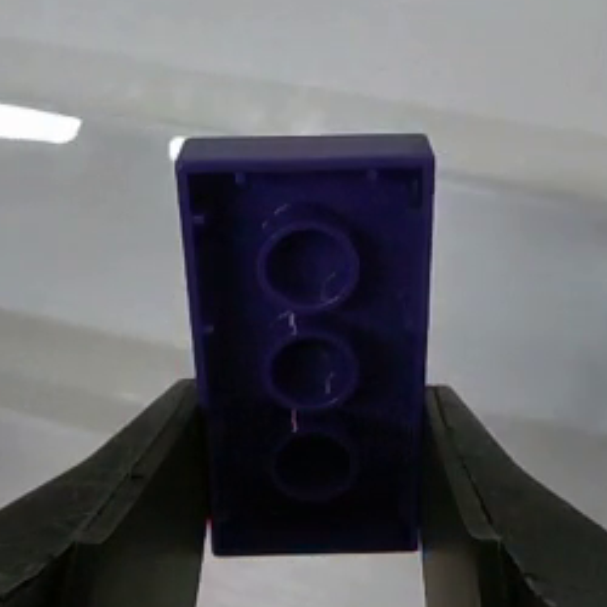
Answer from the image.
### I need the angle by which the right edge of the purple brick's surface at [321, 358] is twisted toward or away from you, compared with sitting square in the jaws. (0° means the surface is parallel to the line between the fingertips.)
4° away from me

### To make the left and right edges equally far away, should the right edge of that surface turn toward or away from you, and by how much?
Turn it 2° toward me

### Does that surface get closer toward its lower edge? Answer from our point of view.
No

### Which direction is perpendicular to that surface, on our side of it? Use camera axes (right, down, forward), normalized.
[0.01, 0.40, -0.92]

